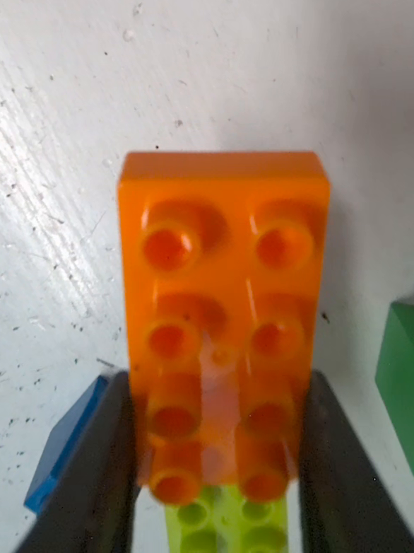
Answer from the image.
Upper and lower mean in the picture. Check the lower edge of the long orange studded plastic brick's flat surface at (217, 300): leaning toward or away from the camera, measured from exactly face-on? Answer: Away
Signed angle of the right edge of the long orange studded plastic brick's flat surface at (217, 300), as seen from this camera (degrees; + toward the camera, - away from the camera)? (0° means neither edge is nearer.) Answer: -2
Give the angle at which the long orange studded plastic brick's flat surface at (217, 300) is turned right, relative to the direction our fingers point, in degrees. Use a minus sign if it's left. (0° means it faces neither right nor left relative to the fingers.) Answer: 2
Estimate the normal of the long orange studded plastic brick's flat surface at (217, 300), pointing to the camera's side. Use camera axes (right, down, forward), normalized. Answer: x=0.02, y=0.52, z=-0.86
